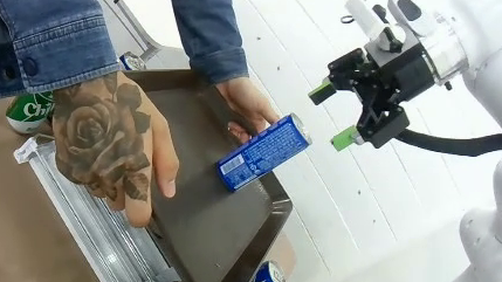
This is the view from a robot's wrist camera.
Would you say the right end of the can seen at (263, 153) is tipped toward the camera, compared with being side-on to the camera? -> yes
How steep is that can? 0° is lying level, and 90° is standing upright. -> 83°
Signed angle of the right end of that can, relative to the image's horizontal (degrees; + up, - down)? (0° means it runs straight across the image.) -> 34
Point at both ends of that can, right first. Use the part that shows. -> (304, 126) and (223, 180)
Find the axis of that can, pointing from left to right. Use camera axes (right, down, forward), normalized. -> (0.74, -0.52, -0.42)
